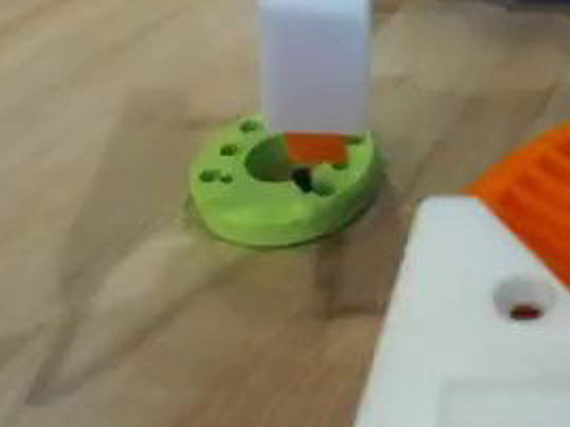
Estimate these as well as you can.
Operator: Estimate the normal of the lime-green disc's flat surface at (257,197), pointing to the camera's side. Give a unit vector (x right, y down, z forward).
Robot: x=-0.22, y=-0.70, z=-0.68
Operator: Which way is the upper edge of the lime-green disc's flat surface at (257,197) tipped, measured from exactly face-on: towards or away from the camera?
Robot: Away.
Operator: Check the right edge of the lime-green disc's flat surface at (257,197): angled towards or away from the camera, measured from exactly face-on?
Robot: Towards.
